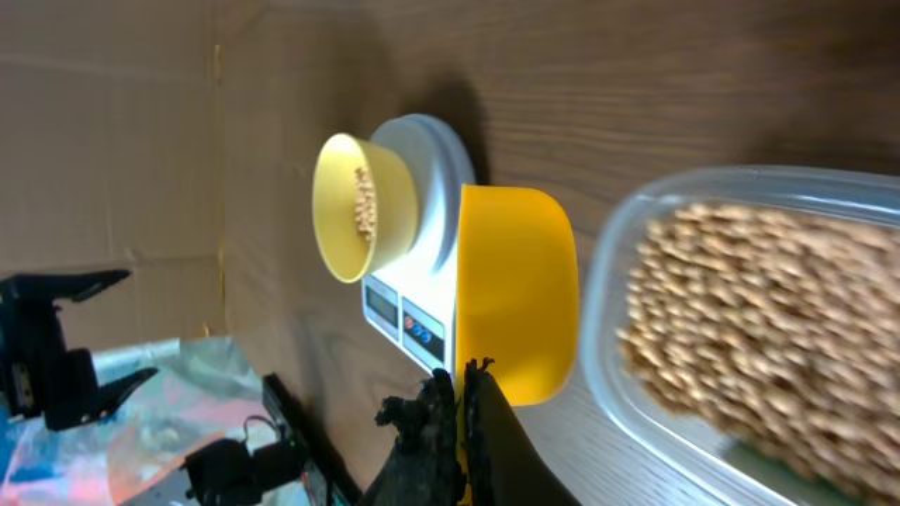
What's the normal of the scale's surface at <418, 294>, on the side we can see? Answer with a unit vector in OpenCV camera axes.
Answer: [-0.79, 0.21, -0.58]
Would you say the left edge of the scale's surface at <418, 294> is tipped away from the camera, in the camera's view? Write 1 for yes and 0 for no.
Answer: 1
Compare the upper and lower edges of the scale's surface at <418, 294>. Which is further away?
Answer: Lower
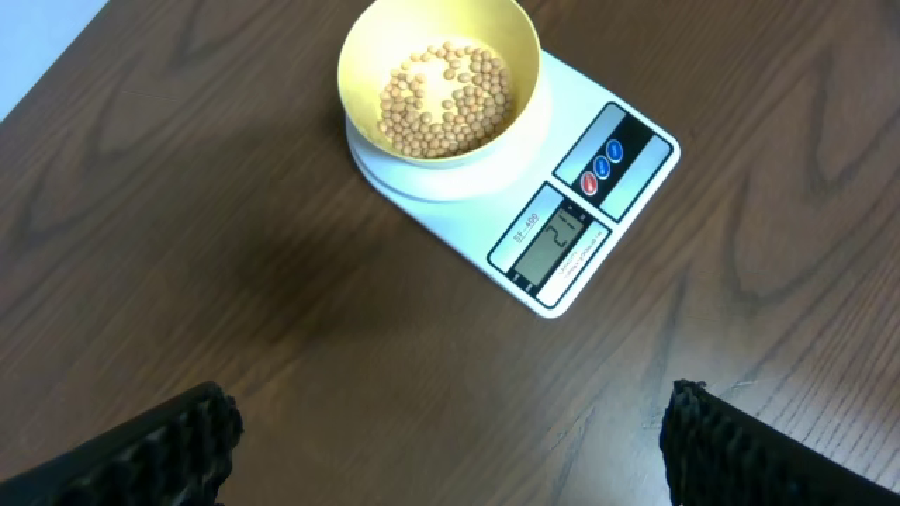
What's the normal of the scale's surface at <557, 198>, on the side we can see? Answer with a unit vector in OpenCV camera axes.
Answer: [-0.05, -0.15, -0.99]
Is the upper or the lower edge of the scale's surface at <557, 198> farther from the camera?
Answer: Upper
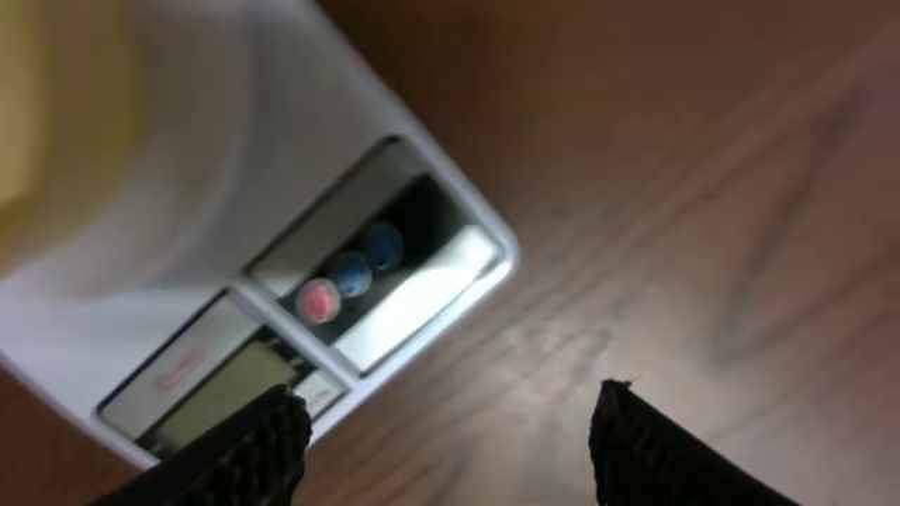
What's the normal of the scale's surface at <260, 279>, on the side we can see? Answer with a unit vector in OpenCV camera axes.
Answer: [0.10, 0.26, -0.96]
